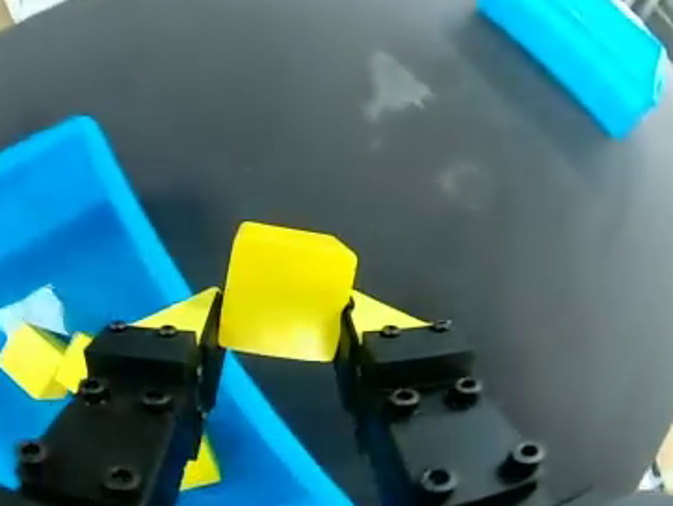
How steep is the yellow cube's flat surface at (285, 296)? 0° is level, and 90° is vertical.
30°

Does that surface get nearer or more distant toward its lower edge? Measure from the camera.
more distant

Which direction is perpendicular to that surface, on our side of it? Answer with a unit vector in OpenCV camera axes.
(0.12, 0.21, -0.97)

